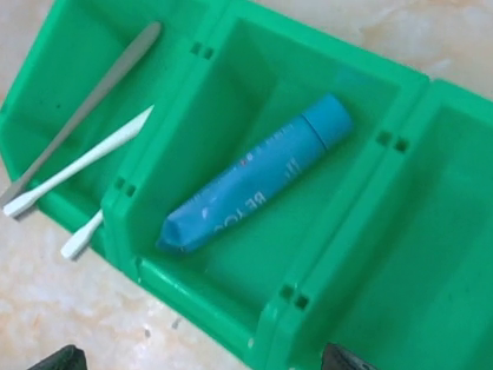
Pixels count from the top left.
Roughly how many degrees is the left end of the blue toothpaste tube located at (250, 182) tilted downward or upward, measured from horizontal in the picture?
down by 37°

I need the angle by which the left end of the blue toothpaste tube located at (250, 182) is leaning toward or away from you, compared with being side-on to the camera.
away by 5°

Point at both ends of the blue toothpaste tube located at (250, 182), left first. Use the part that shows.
(161, 250) and (346, 110)

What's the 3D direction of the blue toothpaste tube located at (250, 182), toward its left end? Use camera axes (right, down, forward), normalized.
[-0.80, 0.60, 0.09]

